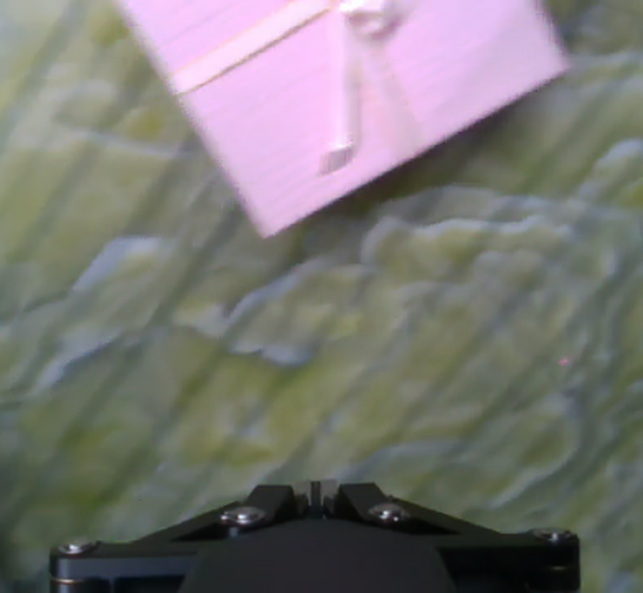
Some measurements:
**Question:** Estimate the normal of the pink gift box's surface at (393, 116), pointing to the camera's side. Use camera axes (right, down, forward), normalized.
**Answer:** (0.06, 0.34, -0.94)

